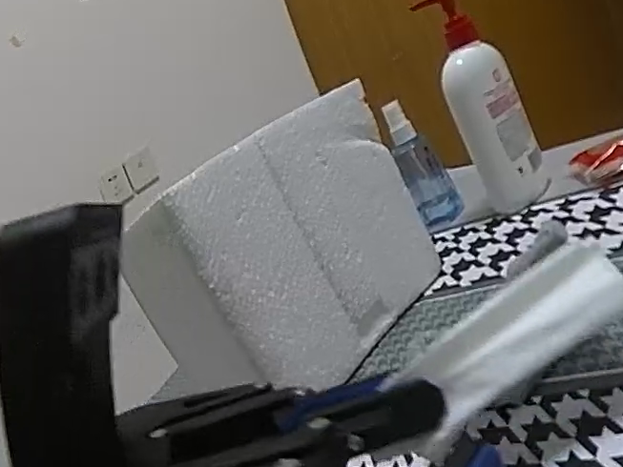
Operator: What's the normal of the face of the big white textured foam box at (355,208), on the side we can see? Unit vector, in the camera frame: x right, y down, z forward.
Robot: (0.54, -0.17, -0.82)
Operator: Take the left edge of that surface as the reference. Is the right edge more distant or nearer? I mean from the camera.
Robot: More distant.
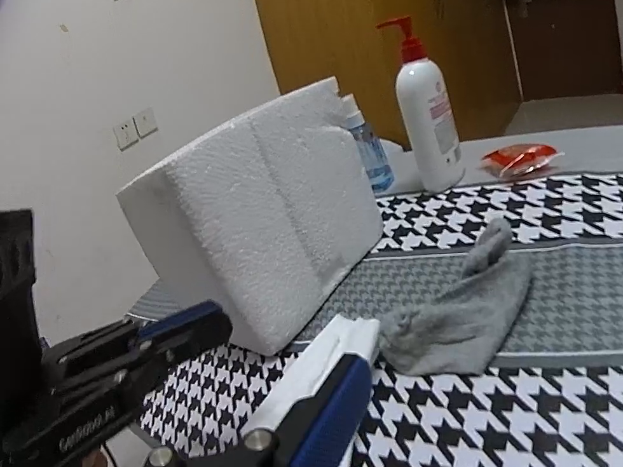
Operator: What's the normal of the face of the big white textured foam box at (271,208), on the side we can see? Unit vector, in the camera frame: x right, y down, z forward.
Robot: (0.66, -0.01, -0.75)
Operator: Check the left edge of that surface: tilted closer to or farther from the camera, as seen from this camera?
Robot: Closer.
